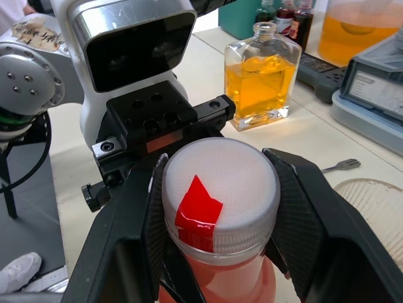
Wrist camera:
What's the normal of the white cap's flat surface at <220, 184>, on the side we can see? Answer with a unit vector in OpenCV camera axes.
(-0.06, -0.73, -0.68)

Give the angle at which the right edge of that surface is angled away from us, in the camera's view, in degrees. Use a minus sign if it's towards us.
-1

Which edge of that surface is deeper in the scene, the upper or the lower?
Upper.

